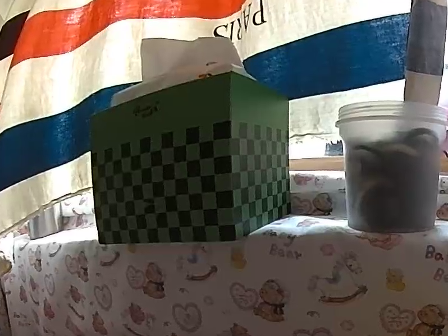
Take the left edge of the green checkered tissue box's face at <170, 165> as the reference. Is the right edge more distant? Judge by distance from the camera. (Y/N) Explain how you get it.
Normal (right, down, forward): x=-0.50, y=0.05, z=-0.87
Result: N
